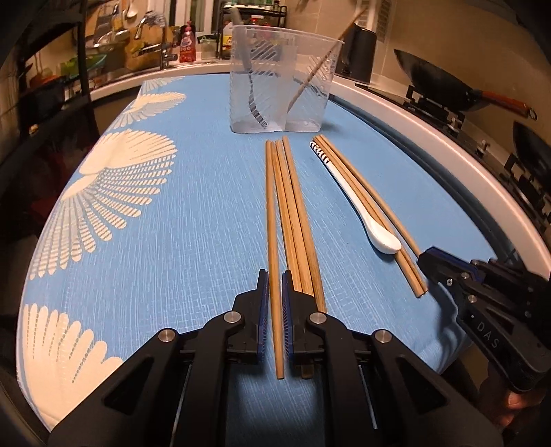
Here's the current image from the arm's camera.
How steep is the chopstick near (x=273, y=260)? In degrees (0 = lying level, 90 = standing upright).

1°

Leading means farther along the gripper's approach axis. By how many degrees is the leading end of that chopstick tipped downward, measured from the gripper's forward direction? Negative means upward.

-31

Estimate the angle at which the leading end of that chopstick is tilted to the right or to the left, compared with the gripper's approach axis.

3° to the left

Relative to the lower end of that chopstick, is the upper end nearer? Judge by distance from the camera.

no

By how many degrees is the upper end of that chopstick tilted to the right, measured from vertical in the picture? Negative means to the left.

-3

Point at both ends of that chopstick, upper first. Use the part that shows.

(x=267, y=141) and (x=280, y=378)

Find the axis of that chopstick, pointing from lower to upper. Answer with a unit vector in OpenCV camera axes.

(-0.05, -0.72, 0.69)

